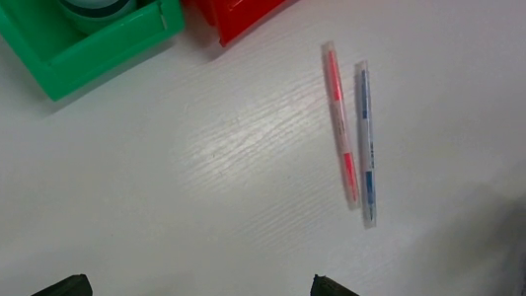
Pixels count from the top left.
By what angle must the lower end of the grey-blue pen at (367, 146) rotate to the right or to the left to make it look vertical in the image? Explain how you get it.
Ends: lower (369, 226); upper (364, 61)
Result: Turn it 2 degrees left.
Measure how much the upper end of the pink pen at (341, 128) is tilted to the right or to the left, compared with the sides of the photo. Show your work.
Ends: upper (326, 42); lower (355, 207)
Result: 10 degrees left.
